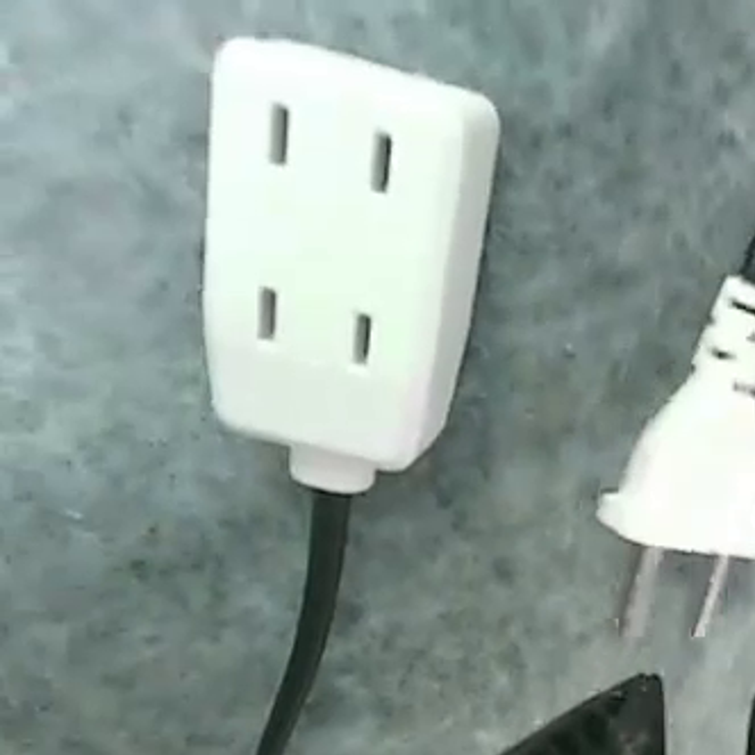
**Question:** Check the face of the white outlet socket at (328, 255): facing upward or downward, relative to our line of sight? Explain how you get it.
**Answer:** Normal (right, down, forward): x=-0.32, y=0.25, z=-0.91
Result: downward

